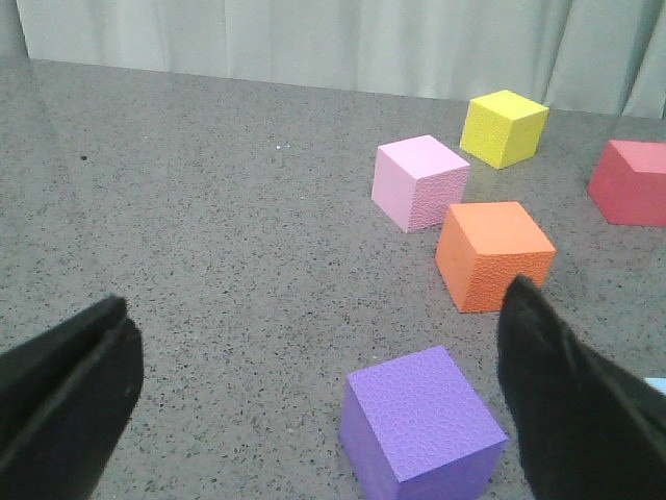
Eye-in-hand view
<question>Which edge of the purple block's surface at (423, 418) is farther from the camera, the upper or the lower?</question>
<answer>the upper edge</answer>
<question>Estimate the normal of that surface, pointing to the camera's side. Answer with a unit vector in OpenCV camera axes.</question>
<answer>(0.05, -0.76, -0.64)</answer>
